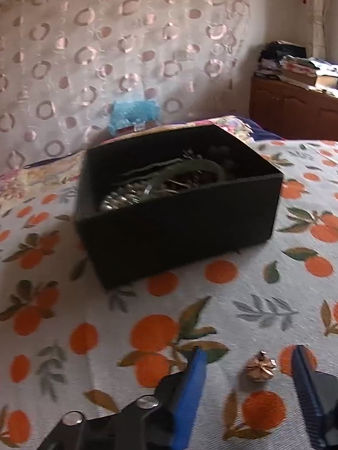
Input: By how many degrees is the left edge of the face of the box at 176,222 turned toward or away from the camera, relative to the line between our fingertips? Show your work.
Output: Normal (right, down, forward): x=0.25, y=0.57, z=-0.79
Line between the fingertips: x=0.96, y=-0.03, z=-0.29
Result: 27° toward
